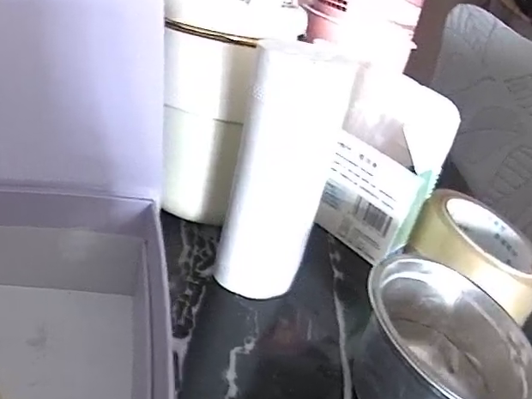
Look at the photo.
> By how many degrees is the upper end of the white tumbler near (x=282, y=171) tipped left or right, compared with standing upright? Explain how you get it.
Ends: upper (x=309, y=42); lower (x=246, y=298)
Axis, lower to upper (right, down, forward): x=0.25, y=-0.86, z=-0.45
Up: x=0.27, y=-0.85, z=-0.45
Result: 1° left
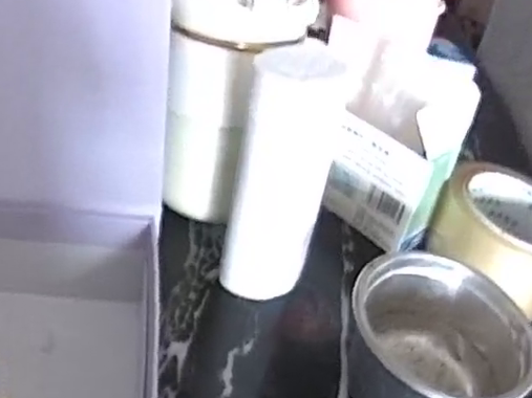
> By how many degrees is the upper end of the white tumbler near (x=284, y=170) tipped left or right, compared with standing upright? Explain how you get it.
Ends: upper (x=307, y=39); lower (x=254, y=300)
Axis, lower to upper (right, down, forward): x=0.17, y=-0.82, z=-0.54
Up: x=0.20, y=-0.81, z=-0.56
Result: 1° left
